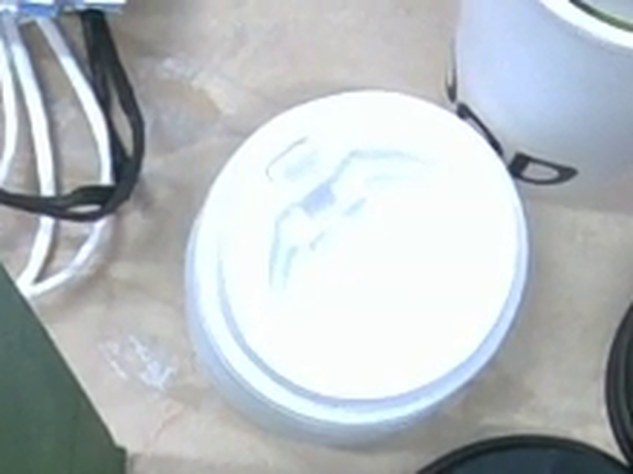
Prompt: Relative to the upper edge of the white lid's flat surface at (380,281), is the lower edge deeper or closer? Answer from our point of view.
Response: closer

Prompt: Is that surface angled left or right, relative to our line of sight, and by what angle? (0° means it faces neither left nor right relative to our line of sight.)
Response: right by 10°

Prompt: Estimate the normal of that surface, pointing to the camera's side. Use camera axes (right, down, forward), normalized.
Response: (0.13, -0.23, -0.96)

